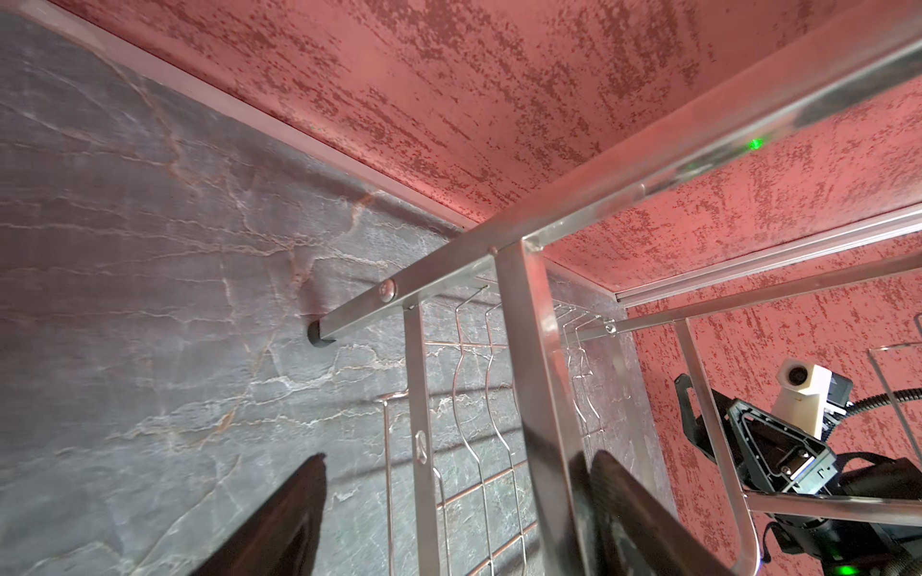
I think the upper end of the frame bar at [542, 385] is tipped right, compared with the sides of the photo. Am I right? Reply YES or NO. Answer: NO
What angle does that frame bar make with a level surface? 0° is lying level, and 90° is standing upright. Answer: 1 degree
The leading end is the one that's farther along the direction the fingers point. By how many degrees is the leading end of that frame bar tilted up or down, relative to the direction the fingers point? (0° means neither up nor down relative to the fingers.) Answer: Up by 44 degrees
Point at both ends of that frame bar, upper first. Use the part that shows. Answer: [516, 241] and [576, 575]
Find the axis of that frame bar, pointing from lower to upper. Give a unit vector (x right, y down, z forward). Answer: [-0.12, -0.94, 0.32]
